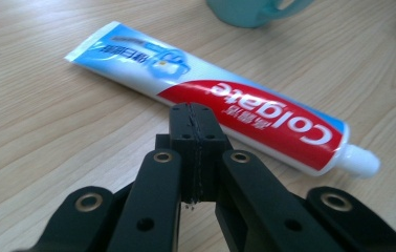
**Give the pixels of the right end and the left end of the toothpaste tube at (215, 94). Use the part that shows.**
(375, 171) and (75, 29)

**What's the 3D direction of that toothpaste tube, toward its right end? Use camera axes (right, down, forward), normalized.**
(0.87, 0.46, -0.18)

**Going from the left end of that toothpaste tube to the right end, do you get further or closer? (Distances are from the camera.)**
Closer

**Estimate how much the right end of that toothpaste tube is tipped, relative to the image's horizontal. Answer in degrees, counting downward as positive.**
25

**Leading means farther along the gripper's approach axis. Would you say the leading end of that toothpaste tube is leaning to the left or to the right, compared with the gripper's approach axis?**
Left

